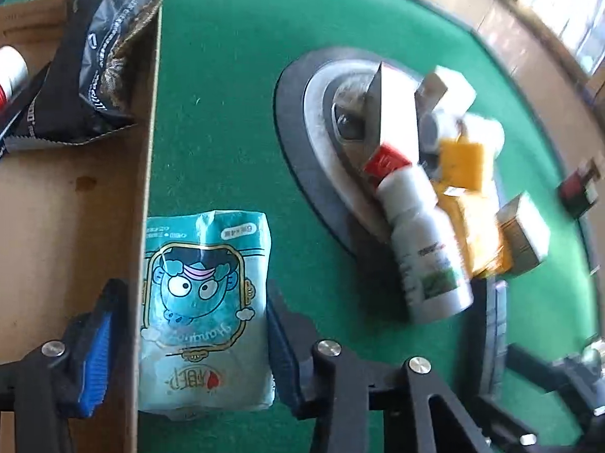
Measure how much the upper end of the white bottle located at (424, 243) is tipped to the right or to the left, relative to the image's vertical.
to the left by 15 deg
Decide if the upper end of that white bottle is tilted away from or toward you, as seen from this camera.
away from me
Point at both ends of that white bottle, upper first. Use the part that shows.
(399, 168) and (440, 319)
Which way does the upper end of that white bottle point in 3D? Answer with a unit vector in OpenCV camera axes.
[-0.19, -0.92, 0.35]
